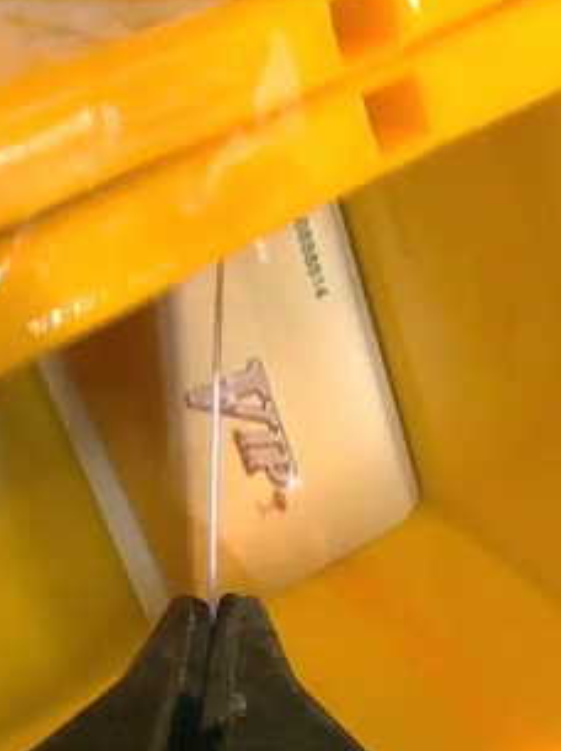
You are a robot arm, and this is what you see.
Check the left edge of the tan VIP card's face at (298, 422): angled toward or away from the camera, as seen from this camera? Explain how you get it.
Normal (right, down, forward): x=0.42, y=0.33, z=-0.84
Result: toward the camera
